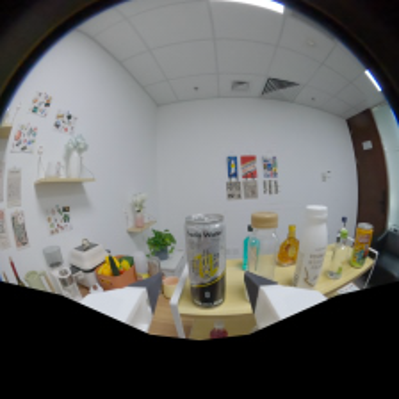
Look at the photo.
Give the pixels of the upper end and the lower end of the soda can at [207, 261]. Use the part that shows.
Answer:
[204, 214] and [210, 307]
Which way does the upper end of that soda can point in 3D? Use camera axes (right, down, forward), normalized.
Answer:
[-0.07, -1.00, -0.07]
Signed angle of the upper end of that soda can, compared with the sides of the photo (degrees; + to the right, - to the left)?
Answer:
-3
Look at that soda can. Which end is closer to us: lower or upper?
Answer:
Upper.
